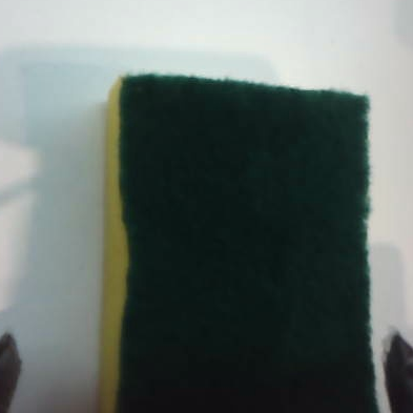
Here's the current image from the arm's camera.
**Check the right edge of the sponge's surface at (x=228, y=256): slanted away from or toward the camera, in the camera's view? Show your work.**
Normal (right, down, forward): x=0.33, y=0.01, z=-0.95
Result: Away from the camera

